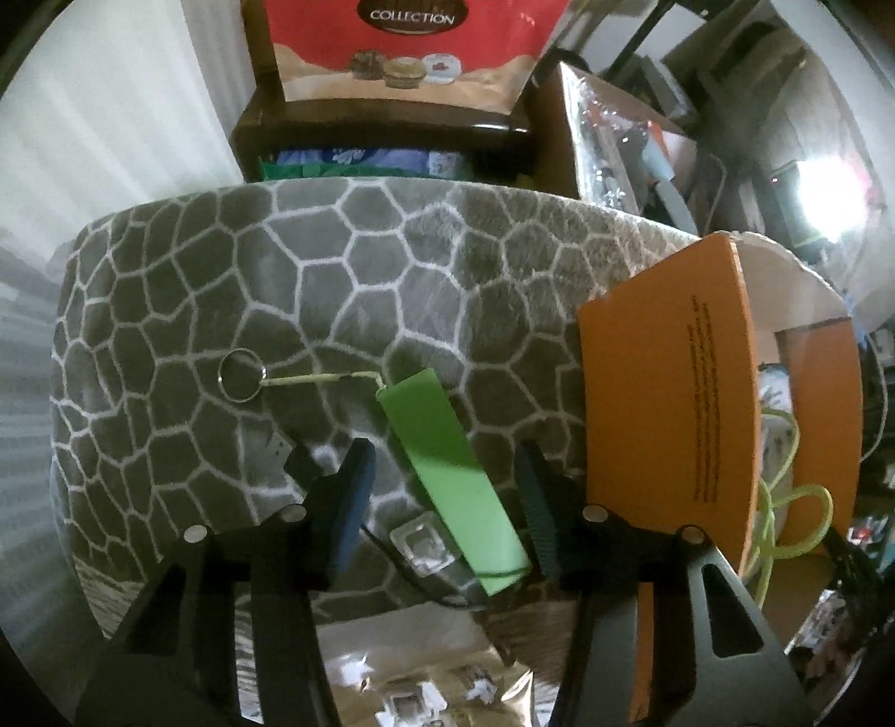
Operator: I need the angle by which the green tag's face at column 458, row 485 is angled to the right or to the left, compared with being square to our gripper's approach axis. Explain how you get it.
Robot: Normal (right, down, forward): (0.16, -0.11, -0.98)
Fingers: (-0.02, -0.27, 0.96)
Result: To the right by 9°
